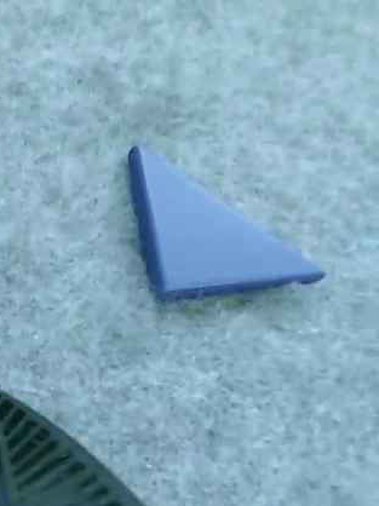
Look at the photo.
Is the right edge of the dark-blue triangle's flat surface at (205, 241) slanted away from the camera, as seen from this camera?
yes
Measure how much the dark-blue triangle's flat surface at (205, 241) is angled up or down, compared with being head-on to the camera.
23 degrees up
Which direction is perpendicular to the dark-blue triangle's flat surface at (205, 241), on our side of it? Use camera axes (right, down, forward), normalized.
[0.32, -0.35, -0.88]
